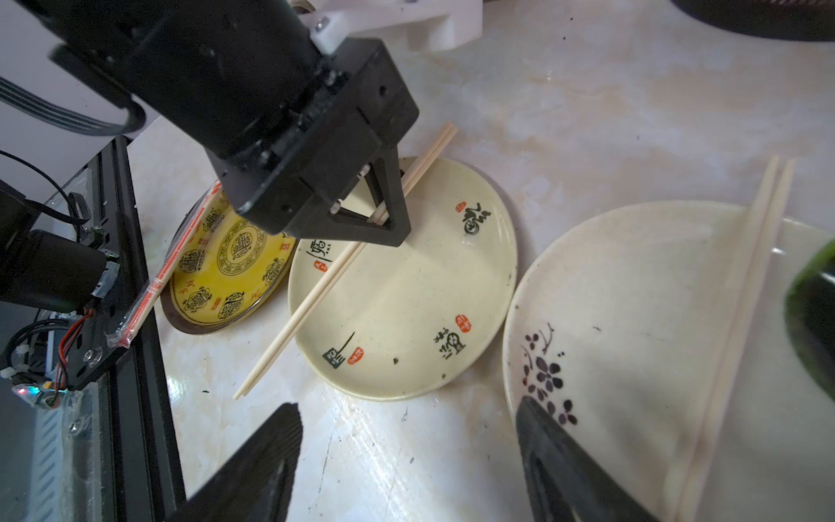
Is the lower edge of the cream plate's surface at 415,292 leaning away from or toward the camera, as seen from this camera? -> Toward.
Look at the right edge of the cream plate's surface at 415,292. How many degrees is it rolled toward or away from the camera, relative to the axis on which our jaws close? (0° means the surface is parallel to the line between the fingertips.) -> 20 deg toward.
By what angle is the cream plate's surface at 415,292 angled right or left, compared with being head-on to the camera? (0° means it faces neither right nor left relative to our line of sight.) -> 20 deg left.
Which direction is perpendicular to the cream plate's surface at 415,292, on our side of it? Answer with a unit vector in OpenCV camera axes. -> [-0.32, -0.39, -0.87]
